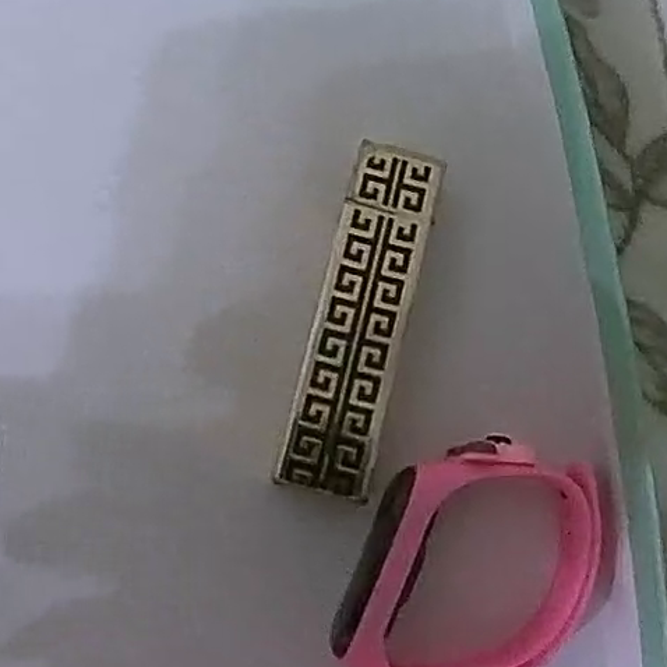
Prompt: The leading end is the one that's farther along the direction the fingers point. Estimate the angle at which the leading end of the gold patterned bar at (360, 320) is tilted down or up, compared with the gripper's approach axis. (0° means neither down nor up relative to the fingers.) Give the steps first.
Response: Ends: upper (398, 146); lower (321, 492)
Axis, lower to upper (right, down, forward): (0.22, -0.96, 0.16)
Fingers: (0.01, -0.48, 0.88)
Result: Up by 52°

